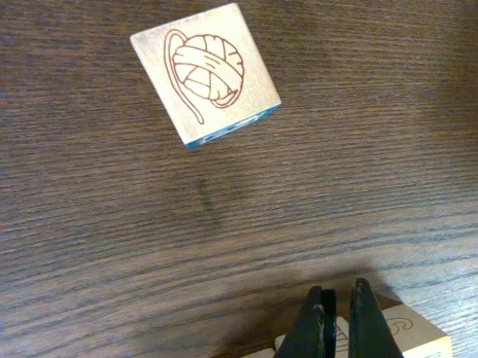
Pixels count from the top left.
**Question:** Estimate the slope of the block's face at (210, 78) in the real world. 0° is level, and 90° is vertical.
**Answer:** 1°

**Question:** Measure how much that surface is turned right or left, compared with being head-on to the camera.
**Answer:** 0°

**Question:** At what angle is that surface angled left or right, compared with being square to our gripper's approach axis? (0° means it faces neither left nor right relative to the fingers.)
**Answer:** right by 20°

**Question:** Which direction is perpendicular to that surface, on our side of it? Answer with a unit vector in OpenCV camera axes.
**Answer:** (0.06, 0.03, -1.00)

